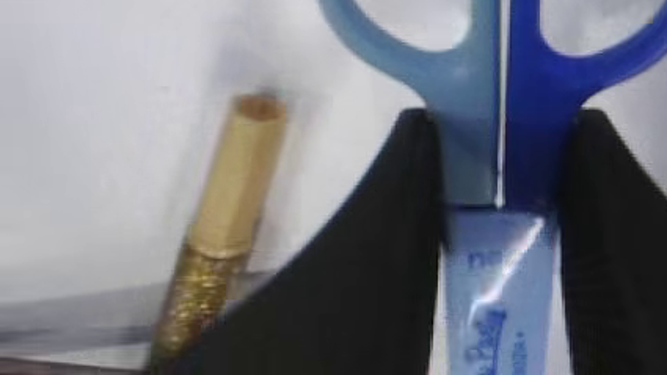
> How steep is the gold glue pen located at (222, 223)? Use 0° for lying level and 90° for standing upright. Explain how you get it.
Ends: upper (265, 95); lower (174, 367)
Axis, lower to upper (right, down, forward): x=0.28, y=-0.80, z=-0.53
Up: x=-0.19, y=0.55, z=-0.82
Result: 3 degrees
